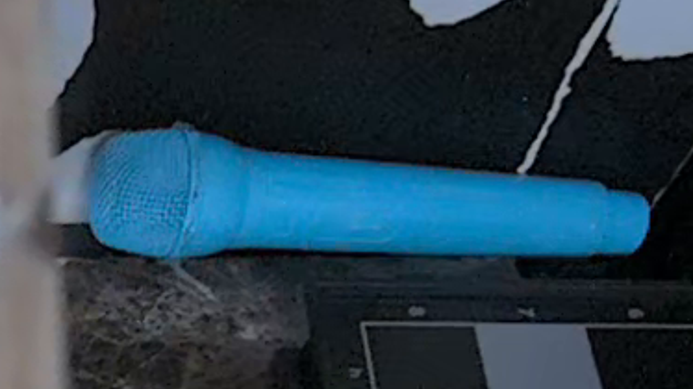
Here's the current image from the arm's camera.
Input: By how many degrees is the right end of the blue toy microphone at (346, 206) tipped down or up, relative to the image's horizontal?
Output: Down by 4°
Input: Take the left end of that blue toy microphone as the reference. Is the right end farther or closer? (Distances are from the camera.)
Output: Farther
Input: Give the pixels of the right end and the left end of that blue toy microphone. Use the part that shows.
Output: (646, 229) and (83, 187)
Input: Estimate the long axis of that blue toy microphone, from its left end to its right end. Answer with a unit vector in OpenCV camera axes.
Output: x=0.89, y=0.11, z=0.45
